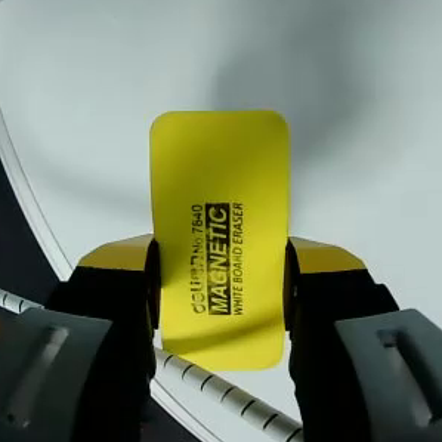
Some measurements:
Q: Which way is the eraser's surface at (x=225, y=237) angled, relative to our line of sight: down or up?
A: down
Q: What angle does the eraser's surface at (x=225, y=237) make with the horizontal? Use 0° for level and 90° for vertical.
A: 4 degrees
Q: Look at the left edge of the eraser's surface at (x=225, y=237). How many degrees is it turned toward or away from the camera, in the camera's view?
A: 2 degrees away
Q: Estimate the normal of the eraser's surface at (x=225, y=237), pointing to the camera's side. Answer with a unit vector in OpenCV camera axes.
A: (-0.04, 0.23, -0.97)
